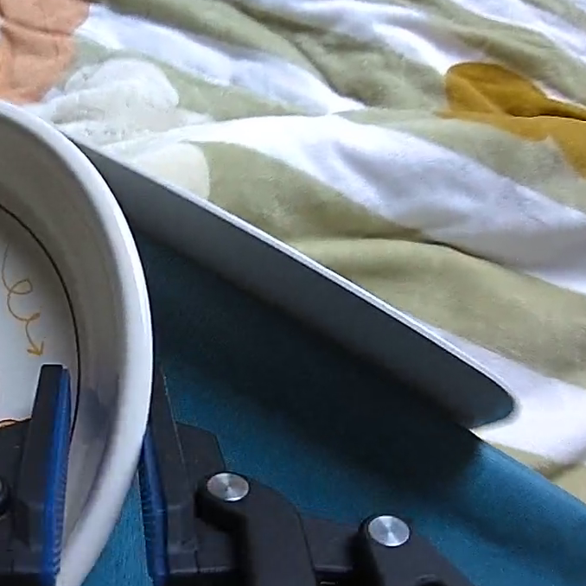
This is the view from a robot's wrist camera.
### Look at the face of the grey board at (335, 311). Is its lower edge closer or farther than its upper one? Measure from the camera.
Farther.

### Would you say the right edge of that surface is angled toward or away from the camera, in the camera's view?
Toward the camera.

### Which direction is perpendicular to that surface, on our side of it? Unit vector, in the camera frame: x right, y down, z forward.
[-0.42, 0.66, -0.63]

